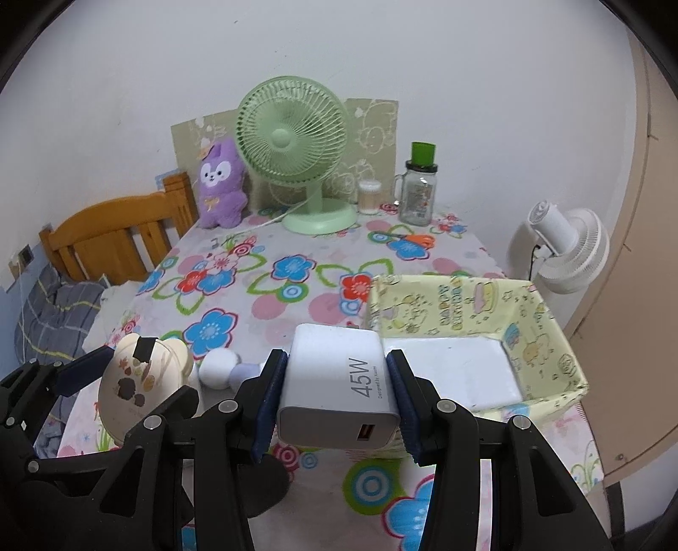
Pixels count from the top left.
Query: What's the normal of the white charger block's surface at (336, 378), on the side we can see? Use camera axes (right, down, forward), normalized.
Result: (0.14, -0.92, -0.36)
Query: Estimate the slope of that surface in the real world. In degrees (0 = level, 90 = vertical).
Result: 18°.
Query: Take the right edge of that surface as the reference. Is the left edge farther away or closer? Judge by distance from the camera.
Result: Closer.
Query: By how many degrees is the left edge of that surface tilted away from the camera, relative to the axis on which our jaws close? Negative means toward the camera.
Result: -8
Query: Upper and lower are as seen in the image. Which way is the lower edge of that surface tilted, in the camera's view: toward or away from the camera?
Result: Toward.
